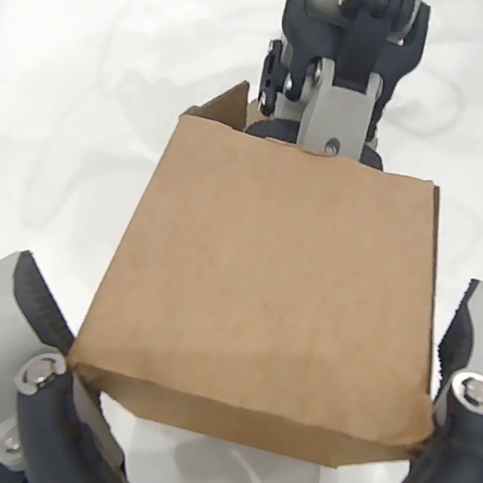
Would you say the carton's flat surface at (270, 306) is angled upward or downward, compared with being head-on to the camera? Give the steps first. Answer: Normal (right, down, forward): (0.07, -0.54, -0.84)
Result: upward
